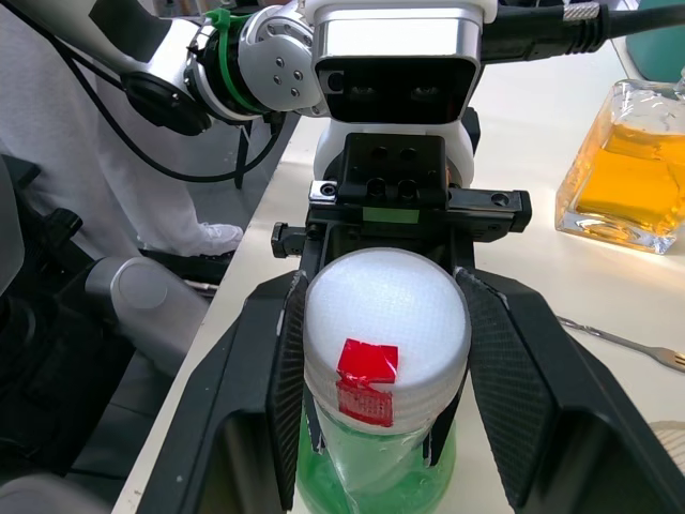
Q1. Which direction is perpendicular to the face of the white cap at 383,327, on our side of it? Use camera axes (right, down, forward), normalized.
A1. (-0.04, -0.66, -0.75)

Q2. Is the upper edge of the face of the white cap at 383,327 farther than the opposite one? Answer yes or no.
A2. Yes.

